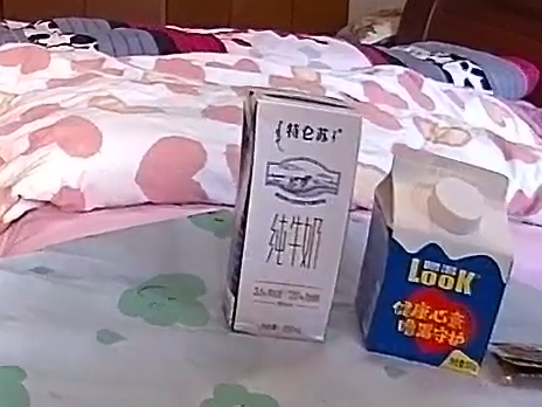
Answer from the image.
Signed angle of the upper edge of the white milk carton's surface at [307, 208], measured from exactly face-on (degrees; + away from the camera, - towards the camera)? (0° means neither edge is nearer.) -19
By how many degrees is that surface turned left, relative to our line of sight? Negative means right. -13
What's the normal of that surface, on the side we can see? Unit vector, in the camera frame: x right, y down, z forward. x=0.17, y=0.32, z=-0.93
